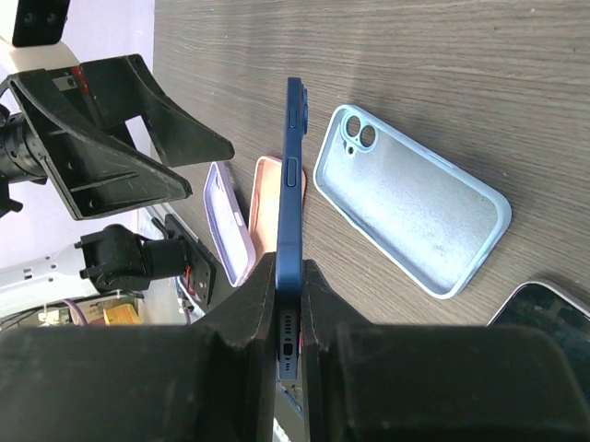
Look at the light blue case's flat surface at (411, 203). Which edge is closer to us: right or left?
the right edge

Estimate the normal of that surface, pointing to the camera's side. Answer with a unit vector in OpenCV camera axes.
(-0.79, 0.07, -0.60)

